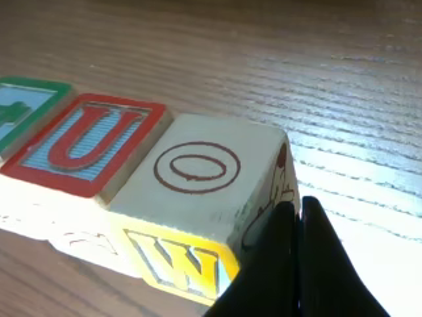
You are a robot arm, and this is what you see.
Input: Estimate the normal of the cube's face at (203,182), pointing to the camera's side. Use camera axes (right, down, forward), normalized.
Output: [-0.19, -0.70, -0.69]
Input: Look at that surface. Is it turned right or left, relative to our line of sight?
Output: left
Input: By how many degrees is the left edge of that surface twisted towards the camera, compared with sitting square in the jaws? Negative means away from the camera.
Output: -5
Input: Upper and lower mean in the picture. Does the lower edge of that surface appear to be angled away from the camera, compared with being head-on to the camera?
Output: no
